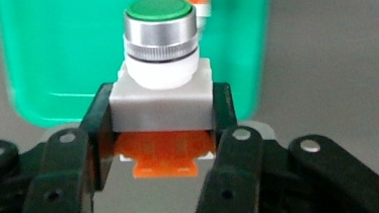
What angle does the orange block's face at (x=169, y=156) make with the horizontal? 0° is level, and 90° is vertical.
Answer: 48 degrees.
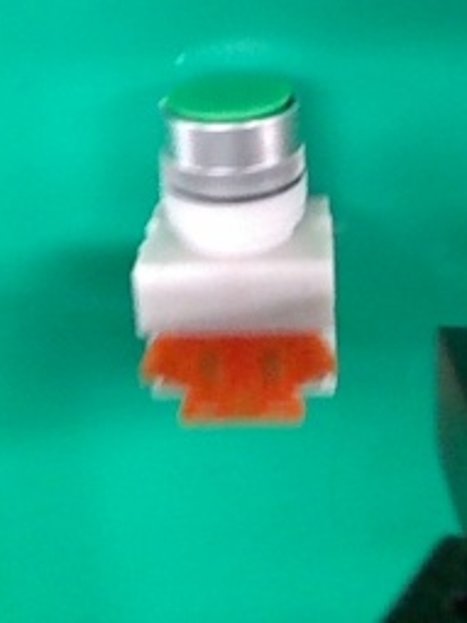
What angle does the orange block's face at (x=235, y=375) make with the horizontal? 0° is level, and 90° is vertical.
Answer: 10 degrees.
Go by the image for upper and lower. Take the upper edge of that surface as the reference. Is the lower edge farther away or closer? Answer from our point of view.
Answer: Farther away.
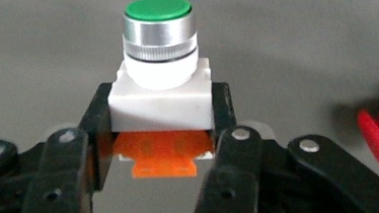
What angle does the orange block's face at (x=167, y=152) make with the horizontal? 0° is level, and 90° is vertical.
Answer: 58 degrees.
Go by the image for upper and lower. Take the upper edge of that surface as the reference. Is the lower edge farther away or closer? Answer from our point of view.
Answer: Closer.
